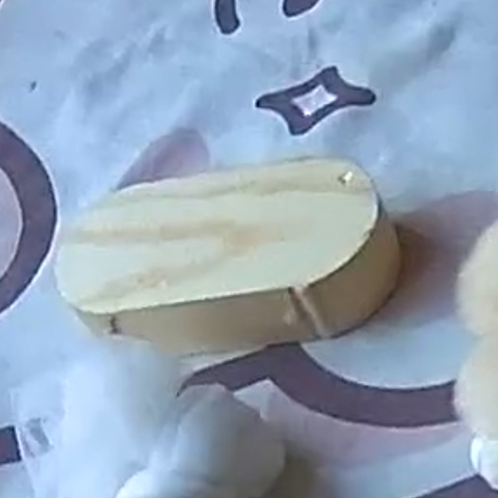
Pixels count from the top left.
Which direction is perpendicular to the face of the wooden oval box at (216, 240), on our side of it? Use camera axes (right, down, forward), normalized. [-0.36, -0.58, -0.73]
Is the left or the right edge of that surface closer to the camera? right
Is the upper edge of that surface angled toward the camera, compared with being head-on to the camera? no
